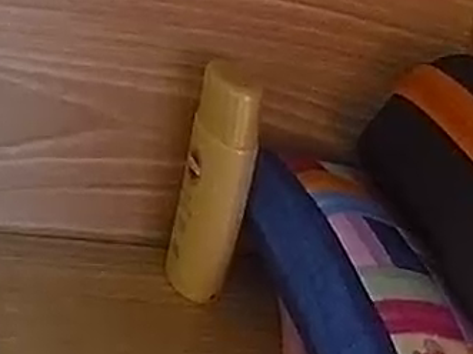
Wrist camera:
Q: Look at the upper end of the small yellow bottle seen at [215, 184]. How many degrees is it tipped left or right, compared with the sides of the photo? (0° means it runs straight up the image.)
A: 10° right
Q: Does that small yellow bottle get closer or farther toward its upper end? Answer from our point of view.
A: closer
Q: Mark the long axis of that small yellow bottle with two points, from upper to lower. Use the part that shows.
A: [232, 64] and [191, 302]
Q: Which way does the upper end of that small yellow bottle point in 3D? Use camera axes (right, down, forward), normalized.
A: (0.20, -0.91, -0.36)
